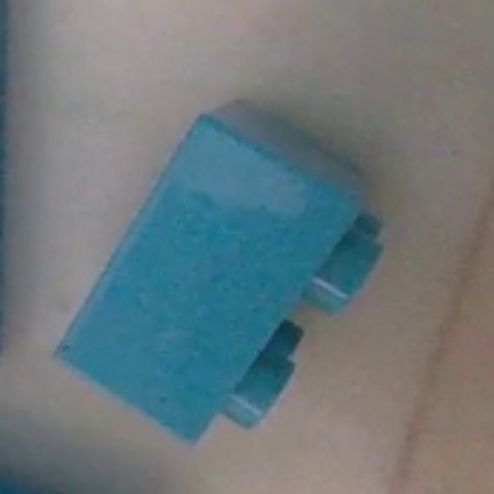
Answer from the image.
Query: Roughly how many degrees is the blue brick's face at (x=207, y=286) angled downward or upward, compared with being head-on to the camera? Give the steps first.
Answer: Normal (right, down, forward): (-0.16, 0.15, -0.98)
Result: downward by 11°
